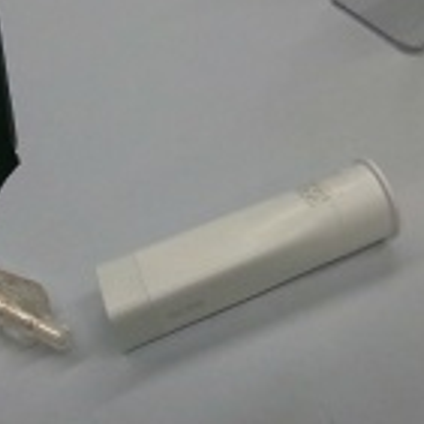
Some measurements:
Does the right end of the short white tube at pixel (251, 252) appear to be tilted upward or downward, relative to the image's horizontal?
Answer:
Up.
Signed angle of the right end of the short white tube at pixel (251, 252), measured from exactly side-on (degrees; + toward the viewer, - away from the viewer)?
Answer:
-7
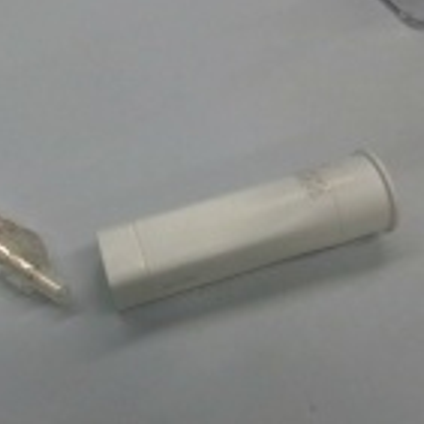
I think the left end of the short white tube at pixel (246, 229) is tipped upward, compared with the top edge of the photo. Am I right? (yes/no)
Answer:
No.
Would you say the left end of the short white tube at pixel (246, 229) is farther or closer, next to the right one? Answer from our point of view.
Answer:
Closer.
